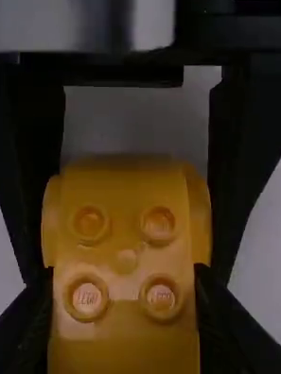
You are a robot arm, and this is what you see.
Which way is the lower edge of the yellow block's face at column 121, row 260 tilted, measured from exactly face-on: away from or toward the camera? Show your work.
Normal (right, down, forward): (0.03, -0.34, -0.94)
Result: toward
